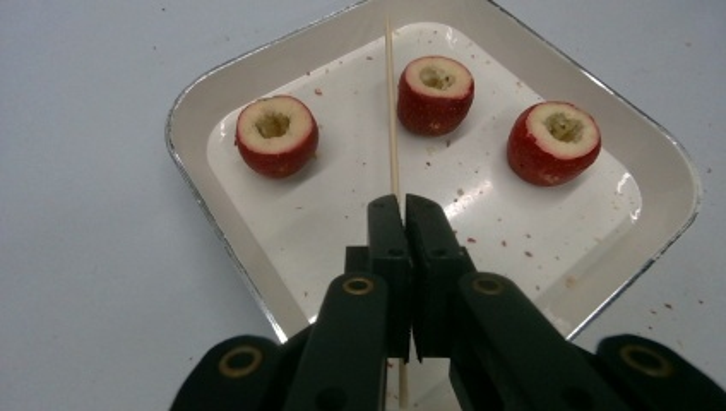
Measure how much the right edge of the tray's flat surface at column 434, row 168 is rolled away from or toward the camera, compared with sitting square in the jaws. 1° away from the camera.
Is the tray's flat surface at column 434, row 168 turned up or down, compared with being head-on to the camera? Up.
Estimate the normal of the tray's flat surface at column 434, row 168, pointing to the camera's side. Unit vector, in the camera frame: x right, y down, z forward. (0.02, -0.45, -0.89)
